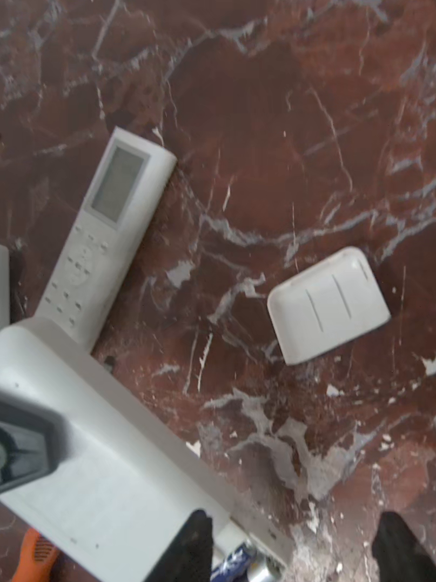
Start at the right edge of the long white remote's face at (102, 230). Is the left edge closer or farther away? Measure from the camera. farther away
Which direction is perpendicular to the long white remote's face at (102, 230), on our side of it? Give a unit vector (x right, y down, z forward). [-0.55, -0.20, -0.81]
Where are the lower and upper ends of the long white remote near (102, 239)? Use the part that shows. (62, 344) and (142, 135)
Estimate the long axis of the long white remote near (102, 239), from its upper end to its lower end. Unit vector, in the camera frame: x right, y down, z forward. [-0.39, 0.92, 0.05]
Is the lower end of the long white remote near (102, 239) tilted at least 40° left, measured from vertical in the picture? no
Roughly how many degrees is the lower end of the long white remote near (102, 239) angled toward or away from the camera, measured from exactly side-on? away by 3°
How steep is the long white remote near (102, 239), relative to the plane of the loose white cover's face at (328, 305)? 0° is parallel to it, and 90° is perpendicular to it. 8°
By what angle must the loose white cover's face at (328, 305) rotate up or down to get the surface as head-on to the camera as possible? turn it up by 2°
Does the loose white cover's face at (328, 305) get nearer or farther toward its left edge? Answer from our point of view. farther
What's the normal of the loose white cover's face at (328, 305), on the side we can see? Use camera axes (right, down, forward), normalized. [-0.45, 0.00, -0.89]
